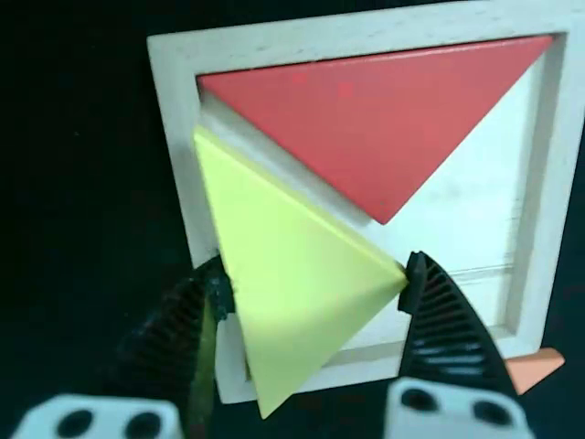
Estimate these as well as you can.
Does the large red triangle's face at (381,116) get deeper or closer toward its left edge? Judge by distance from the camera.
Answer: Closer.
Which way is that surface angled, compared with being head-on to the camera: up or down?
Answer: Down.
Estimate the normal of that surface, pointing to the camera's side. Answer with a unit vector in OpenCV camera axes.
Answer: (0.15, 0.37, -0.92)
